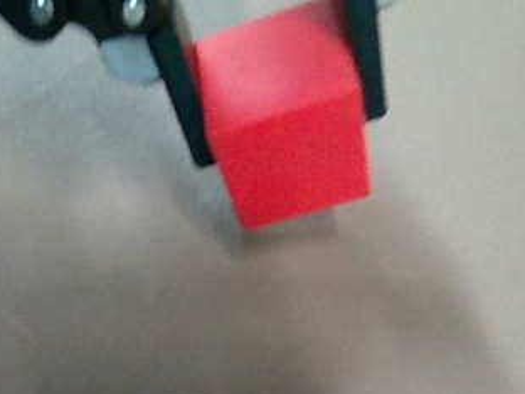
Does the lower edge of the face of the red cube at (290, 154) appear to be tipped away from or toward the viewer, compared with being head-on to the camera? Away from the viewer
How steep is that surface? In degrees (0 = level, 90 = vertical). 85°
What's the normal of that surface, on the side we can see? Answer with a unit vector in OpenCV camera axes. [0.14, 0.72, -0.68]
